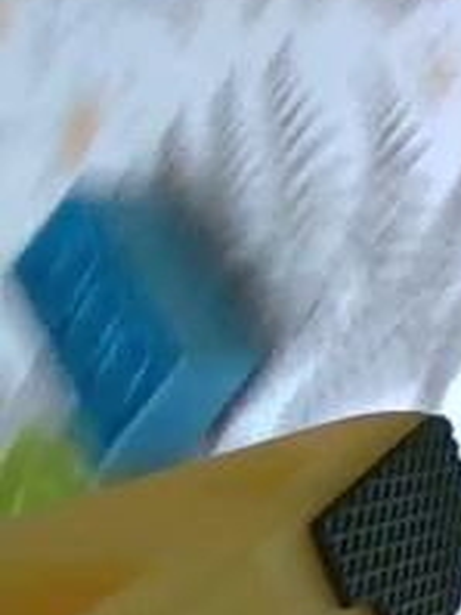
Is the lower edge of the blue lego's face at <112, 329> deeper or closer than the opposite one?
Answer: closer
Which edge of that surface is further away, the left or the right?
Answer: left
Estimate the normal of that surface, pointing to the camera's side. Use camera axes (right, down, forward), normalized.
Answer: (-0.77, -0.09, -0.63)
